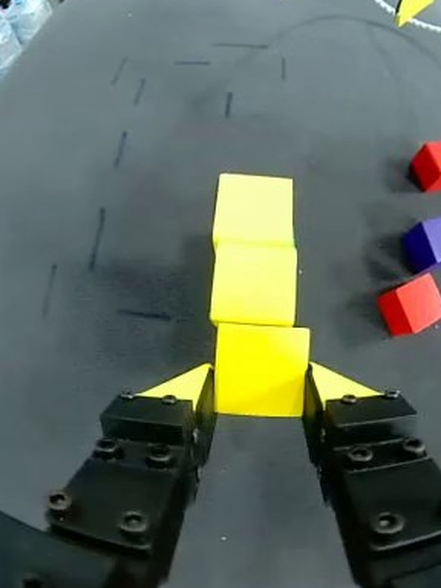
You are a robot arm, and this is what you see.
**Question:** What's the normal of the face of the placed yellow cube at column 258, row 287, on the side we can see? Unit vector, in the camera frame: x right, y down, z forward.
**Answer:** [0.00, -0.44, -0.90]

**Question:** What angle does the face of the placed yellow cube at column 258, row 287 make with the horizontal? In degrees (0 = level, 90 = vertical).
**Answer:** 16 degrees

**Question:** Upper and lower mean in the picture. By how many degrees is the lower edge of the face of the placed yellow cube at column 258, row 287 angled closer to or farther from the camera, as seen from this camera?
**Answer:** 28 degrees closer

